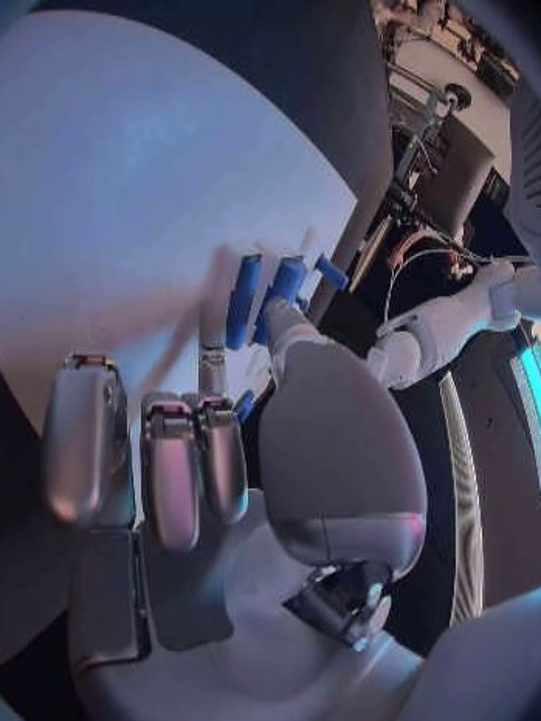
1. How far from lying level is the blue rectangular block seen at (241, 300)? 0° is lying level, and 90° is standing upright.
0°.
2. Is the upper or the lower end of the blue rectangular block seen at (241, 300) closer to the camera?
Upper.
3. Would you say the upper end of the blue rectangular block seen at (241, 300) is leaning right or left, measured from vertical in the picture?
Right.
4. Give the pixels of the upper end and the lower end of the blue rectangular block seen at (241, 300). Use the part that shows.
(254, 252) and (228, 348)
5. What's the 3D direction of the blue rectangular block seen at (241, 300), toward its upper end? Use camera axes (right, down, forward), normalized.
(0.36, -0.68, -0.63)
